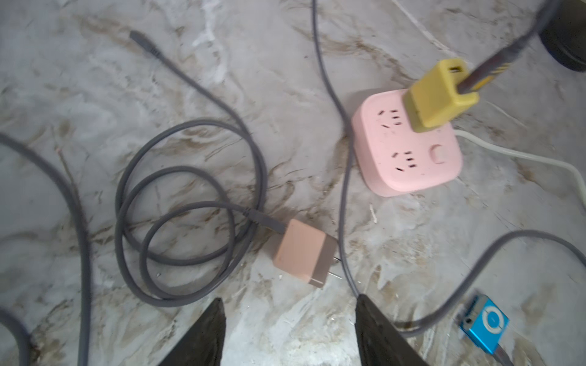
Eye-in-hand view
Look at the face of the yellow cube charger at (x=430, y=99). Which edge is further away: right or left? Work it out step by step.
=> Normal (right, down, forward): (-0.95, 0.20, -0.24)
Result: Left.
